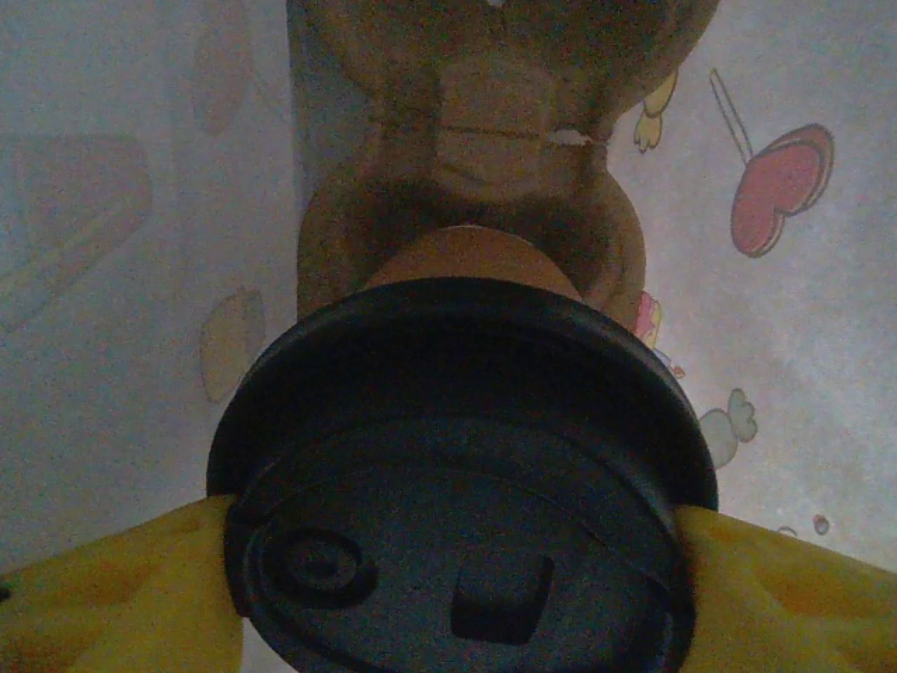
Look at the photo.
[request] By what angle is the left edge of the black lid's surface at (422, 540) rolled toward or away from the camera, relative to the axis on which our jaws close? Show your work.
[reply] Normal (right, down, forward): (-0.08, 0.48, -0.88)
Line between the fingertips: (1.00, 0.00, -0.02)
Result: 3 degrees away
